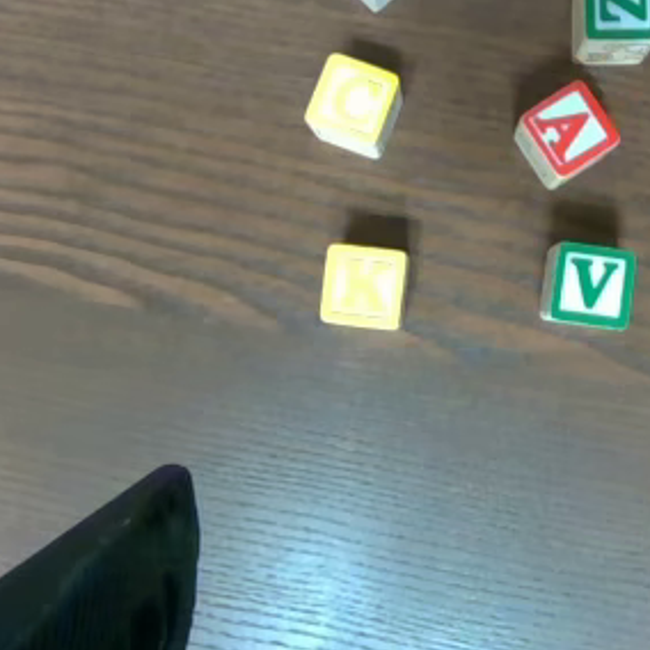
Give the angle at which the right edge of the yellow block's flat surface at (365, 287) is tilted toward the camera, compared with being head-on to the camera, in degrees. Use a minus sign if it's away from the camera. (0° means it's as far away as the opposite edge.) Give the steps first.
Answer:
Normal (right, down, forward): (-0.16, 0.03, -0.99)
Result: 6
